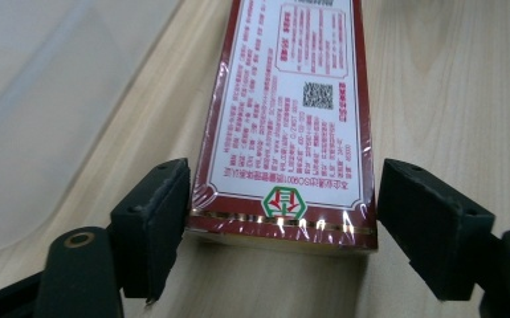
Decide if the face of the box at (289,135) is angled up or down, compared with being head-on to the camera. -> up
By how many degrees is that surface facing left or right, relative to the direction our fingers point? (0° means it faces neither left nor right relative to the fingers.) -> right by 4°
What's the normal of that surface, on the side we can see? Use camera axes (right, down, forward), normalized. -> (0.03, -0.39, -0.92)
